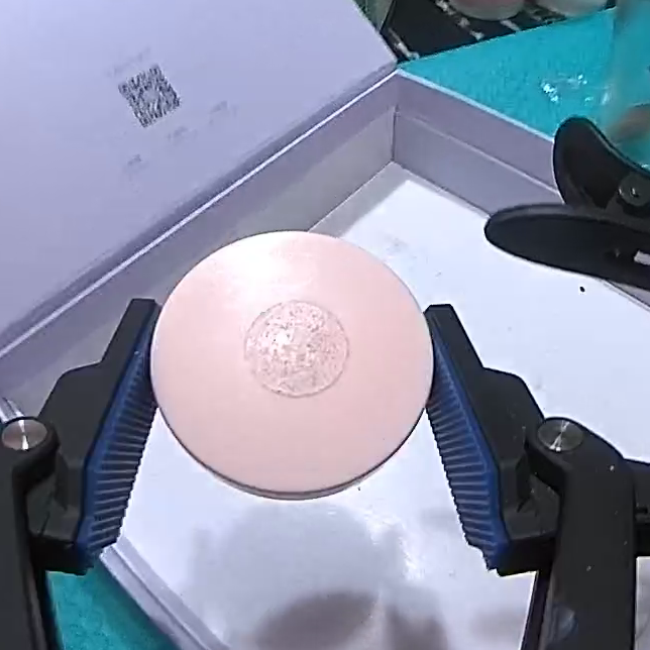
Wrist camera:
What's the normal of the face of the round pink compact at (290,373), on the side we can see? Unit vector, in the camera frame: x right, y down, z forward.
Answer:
x=0.06, y=-0.38, z=-0.92
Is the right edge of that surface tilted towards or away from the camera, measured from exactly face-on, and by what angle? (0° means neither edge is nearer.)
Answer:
Away by 1 deg.
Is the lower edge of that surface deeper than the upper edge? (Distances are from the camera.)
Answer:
No.
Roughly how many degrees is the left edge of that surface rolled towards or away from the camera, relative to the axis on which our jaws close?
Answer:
Away by 1 deg.
